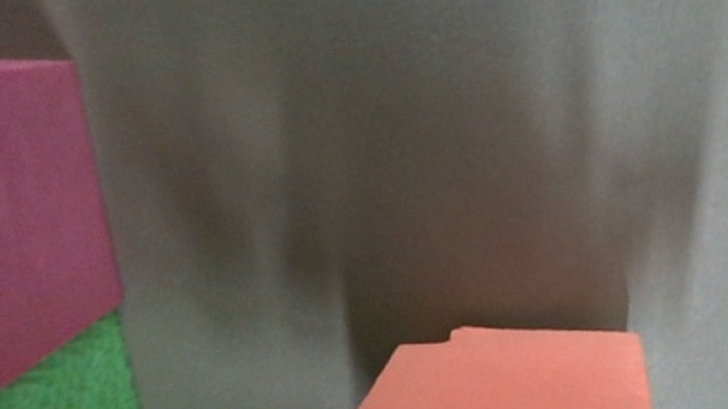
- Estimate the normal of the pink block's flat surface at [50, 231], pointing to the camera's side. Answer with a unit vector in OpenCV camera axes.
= x=0.97, y=0.00, z=-0.23
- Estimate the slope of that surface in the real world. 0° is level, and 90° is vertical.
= 89 deg.
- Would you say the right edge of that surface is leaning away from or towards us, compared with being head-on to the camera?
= Away from us.
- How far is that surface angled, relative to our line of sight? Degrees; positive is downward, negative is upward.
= 0
